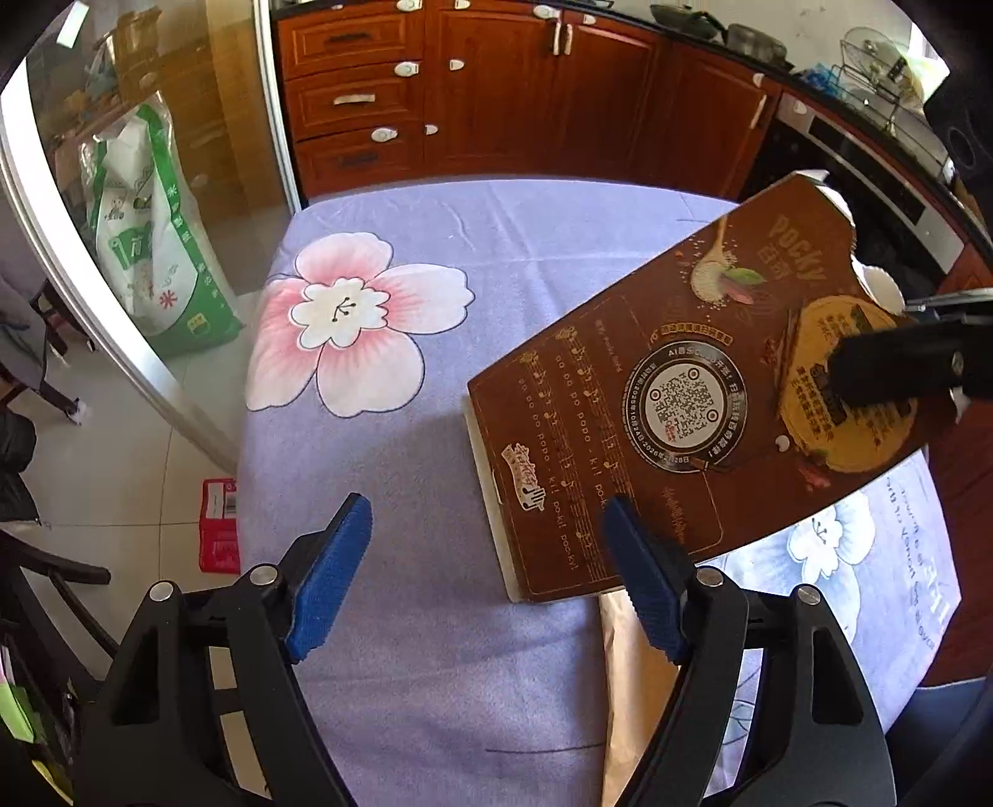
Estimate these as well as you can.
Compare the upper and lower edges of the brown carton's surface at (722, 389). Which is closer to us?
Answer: Lower.
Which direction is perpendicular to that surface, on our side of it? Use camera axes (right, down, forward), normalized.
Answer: [-0.64, -0.17, -0.75]
